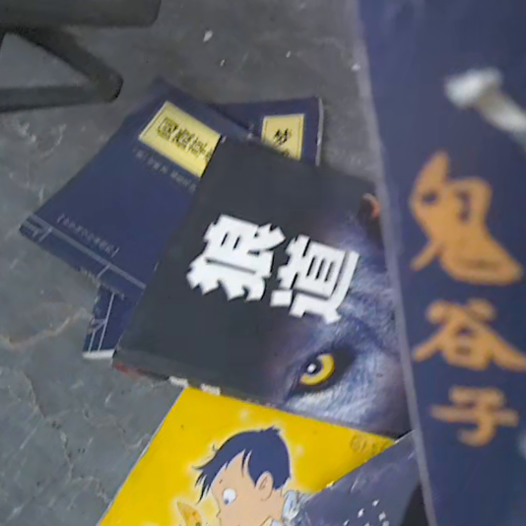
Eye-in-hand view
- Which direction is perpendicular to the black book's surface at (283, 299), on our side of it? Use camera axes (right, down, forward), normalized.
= x=-0.07, y=-0.44, z=-0.90
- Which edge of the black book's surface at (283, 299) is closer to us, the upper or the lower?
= the lower edge
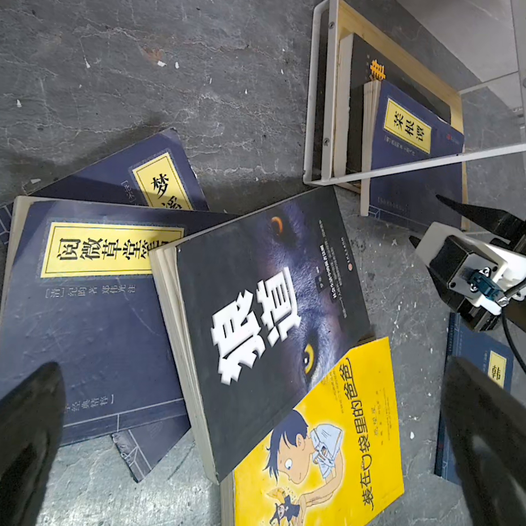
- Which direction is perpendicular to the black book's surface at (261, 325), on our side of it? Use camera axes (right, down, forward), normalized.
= x=0.74, y=-0.01, z=-0.67
